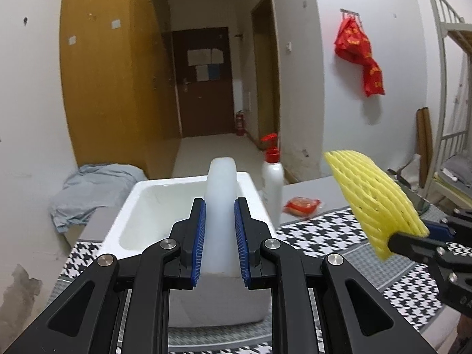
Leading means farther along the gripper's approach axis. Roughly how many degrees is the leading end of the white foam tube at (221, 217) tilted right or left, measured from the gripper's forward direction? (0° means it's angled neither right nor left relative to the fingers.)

1 degree right

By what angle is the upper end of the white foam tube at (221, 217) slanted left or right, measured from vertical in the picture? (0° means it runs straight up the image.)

1 degree right

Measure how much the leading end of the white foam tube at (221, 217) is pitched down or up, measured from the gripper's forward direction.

26 degrees up

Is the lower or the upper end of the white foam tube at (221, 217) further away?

the upper end

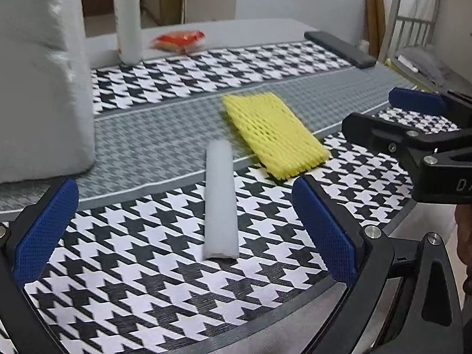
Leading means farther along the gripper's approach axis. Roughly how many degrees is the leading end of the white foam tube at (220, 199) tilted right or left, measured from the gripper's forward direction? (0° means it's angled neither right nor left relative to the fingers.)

3 degrees right

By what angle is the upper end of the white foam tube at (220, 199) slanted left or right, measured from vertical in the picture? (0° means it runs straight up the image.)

3 degrees left

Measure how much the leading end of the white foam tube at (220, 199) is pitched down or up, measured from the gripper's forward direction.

20 degrees up

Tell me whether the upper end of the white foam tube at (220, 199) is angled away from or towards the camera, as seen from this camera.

away from the camera

